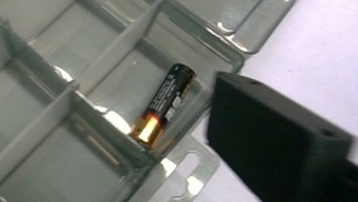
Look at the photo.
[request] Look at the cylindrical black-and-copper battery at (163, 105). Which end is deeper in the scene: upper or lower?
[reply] upper
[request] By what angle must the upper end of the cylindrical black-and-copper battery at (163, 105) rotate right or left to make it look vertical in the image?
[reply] turn it left by 32°
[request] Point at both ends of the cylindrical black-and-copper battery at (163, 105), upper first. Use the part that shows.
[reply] (188, 67) and (140, 143)
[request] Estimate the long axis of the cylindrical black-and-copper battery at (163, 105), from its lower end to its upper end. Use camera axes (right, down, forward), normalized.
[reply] (0.46, -0.79, 0.40)
